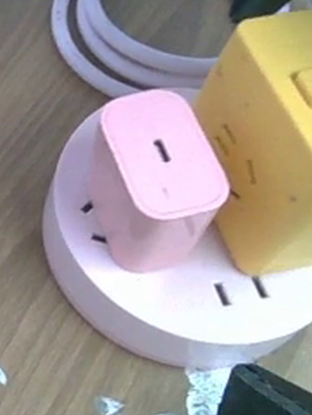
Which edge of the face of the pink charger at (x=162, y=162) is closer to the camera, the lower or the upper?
Lower
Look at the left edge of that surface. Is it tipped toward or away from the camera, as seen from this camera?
Toward
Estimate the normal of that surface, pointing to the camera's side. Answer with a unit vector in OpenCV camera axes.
(0.23, -0.45, -0.86)
